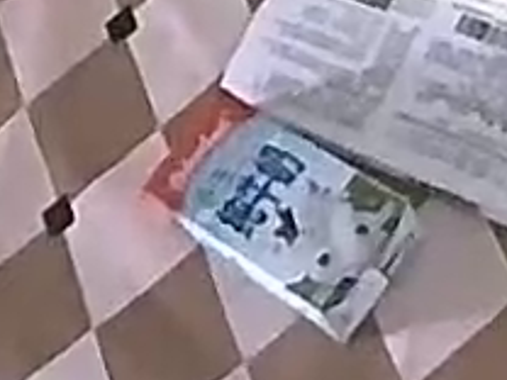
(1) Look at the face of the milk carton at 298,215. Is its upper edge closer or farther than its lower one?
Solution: Farther.
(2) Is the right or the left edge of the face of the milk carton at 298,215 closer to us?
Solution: Right.
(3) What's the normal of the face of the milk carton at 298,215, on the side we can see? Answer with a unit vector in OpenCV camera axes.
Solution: (-0.28, -0.34, -0.90)
